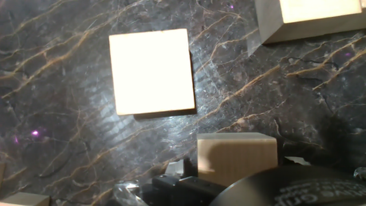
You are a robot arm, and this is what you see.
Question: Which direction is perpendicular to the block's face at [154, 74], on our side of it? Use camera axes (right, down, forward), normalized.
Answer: x=0.00, y=-0.07, z=-1.00

